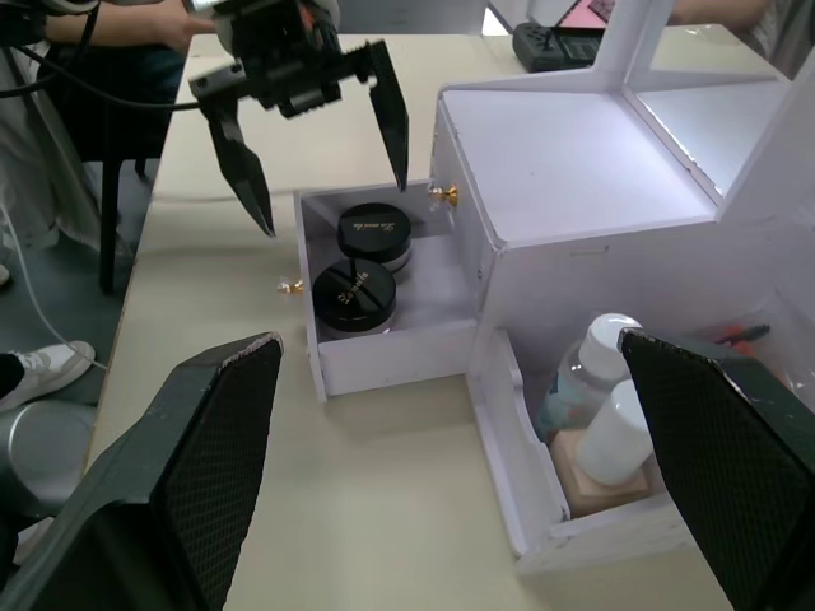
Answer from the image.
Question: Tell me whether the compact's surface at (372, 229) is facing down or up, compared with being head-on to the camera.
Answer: Up

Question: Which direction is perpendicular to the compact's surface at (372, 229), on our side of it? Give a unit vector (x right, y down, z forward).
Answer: x=0.02, y=-0.61, z=-0.79

